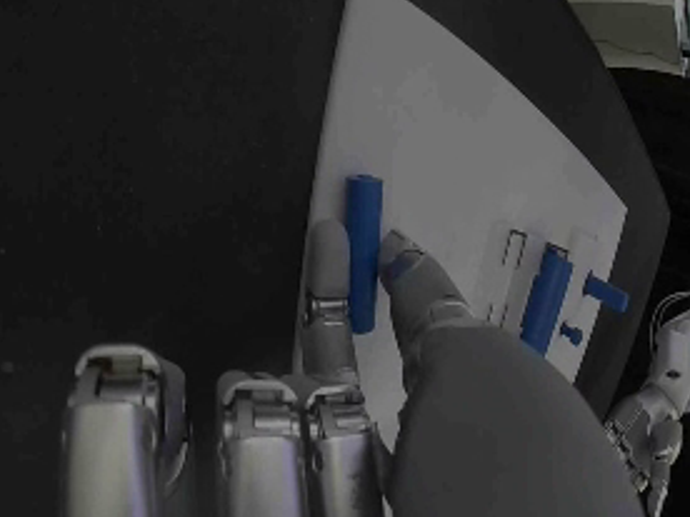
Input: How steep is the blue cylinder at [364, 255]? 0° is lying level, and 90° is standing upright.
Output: 3 deg
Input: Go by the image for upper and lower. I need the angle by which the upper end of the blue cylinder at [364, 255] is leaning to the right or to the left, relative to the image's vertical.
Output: 1 deg right
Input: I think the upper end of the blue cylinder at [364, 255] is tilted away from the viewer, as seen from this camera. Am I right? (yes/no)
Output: no
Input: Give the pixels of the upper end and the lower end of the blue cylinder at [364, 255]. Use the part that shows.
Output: [365, 175] and [363, 333]
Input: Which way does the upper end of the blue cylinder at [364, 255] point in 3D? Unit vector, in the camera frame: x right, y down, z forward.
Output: (-0.01, -0.97, -0.24)
